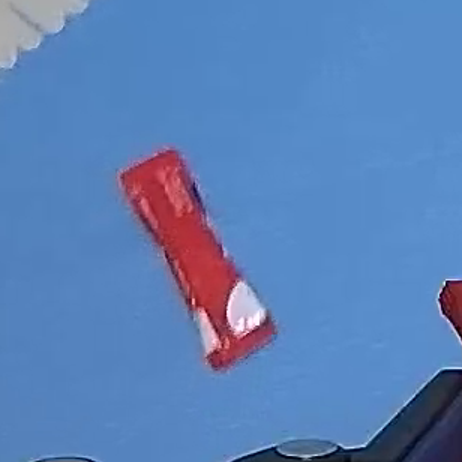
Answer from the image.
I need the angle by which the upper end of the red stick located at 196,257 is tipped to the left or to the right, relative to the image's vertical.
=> Left by 27 deg
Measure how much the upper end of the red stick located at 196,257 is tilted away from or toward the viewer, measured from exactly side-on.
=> Away by 48 deg
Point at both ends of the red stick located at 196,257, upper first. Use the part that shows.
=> 146,157 and 249,356
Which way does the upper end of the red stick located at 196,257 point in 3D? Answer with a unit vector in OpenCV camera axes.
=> (-0.34, -0.58, 0.74)
